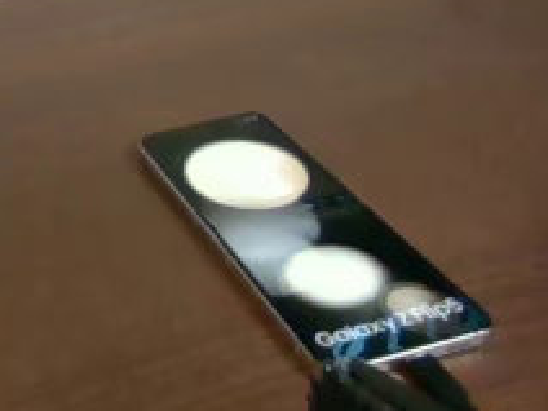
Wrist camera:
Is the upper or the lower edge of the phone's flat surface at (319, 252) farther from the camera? The upper edge.
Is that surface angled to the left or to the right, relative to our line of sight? To the right.
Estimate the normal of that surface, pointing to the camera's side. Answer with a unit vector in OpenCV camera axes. [0.10, -0.79, -0.60]
